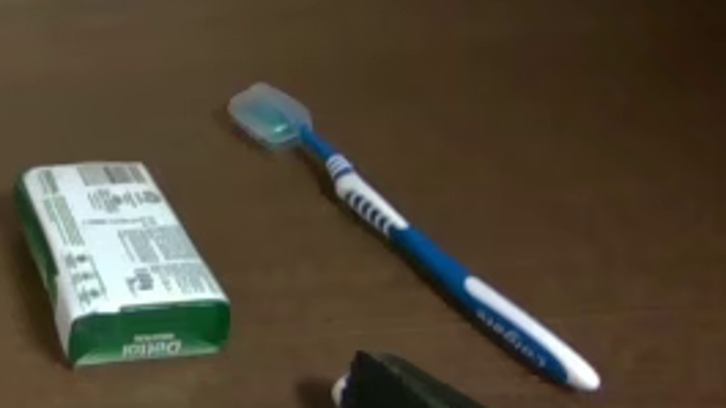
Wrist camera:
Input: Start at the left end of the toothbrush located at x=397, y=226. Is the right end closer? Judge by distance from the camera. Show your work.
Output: Ends: right x=588, y=395; left x=243, y=88
Axis, left to right (right, down, forward): [0.56, 0.57, -0.61]
Result: Yes.
